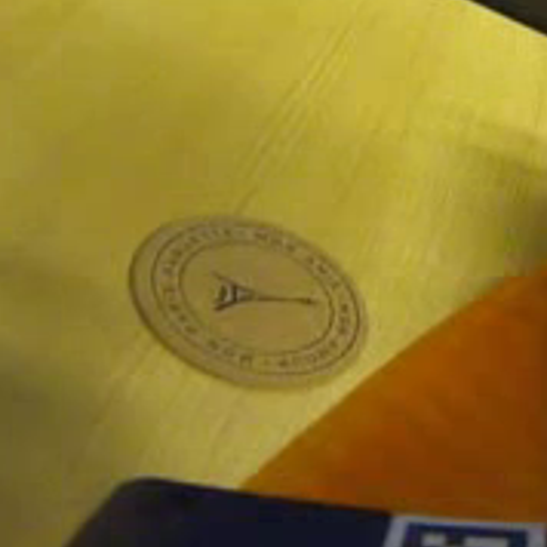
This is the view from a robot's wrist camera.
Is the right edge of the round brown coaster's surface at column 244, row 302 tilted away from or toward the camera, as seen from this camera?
away
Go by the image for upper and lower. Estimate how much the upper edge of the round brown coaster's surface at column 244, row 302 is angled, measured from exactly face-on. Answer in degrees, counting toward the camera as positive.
-32
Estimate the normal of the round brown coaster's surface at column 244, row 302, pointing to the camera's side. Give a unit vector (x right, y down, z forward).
(0.28, -0.54, -0.79)
